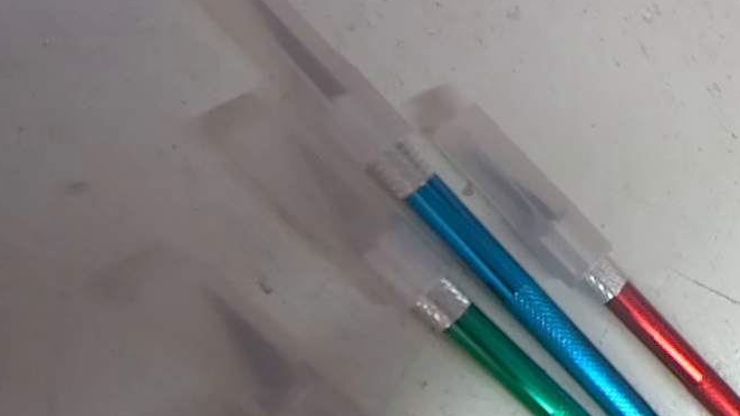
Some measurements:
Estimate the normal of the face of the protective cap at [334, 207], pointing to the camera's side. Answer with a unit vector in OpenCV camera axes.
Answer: [-0.09, 0.00, -1.00]
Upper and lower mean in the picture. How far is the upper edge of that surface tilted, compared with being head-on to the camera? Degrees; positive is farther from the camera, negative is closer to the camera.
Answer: 0
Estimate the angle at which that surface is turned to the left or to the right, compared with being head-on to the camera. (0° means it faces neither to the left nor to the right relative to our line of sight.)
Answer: To the left by 7 degrees
